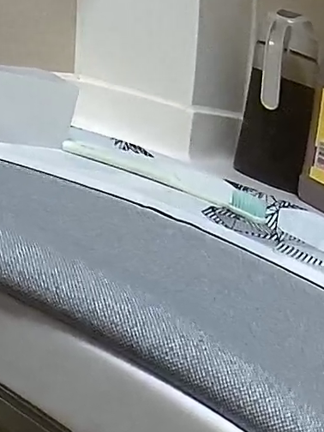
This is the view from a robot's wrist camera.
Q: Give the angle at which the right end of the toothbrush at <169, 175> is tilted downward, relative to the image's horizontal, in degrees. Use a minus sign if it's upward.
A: 18
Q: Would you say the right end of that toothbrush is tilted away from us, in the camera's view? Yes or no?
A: No.
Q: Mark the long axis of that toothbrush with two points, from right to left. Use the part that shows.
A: <272, 214> and <62, 144>
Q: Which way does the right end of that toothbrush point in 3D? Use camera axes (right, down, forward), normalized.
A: x=0.85, y=0.27, z=-0.45
